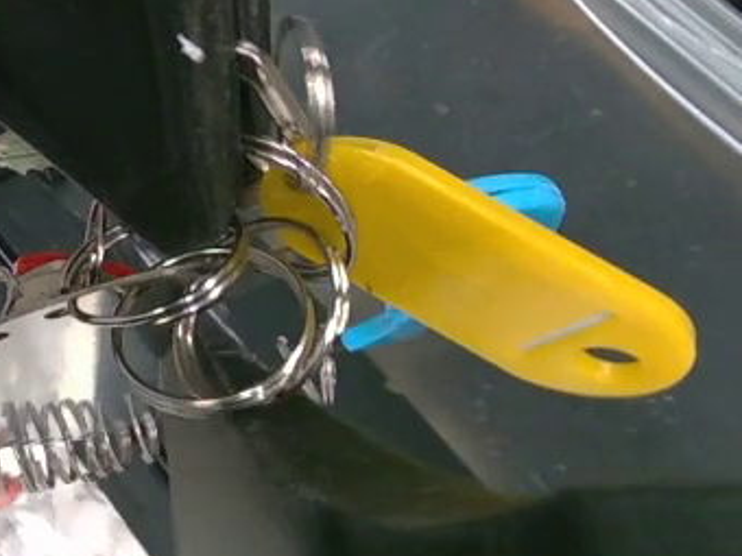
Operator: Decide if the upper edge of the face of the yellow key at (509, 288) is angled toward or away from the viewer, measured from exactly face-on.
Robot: toward
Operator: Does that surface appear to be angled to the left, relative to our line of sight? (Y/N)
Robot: Y
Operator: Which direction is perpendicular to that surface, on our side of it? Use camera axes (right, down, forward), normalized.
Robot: [-0.21, 0.71, -0.67]
